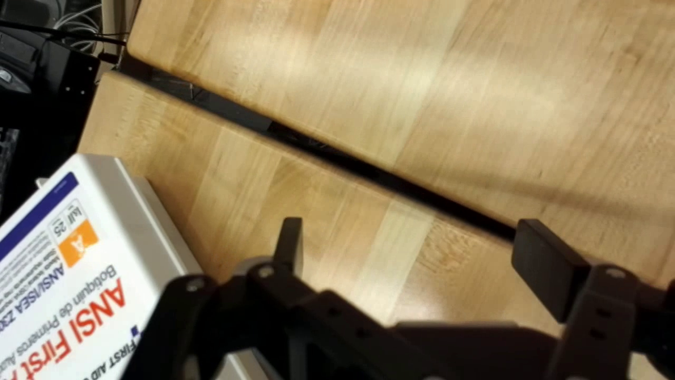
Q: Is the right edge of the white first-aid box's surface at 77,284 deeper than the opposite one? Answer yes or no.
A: No
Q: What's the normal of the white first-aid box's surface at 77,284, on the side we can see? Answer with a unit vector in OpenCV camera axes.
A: (-0.31, -0.03, -0.95)
